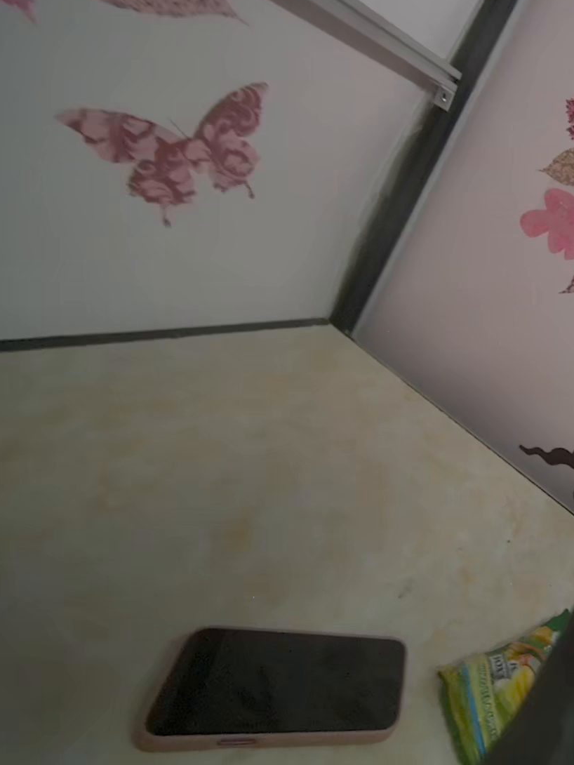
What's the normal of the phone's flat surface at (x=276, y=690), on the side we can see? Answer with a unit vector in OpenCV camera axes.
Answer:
(0.28, -0.79, -0.54)
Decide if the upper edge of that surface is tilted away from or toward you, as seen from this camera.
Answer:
away
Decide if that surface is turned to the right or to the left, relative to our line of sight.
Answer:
right
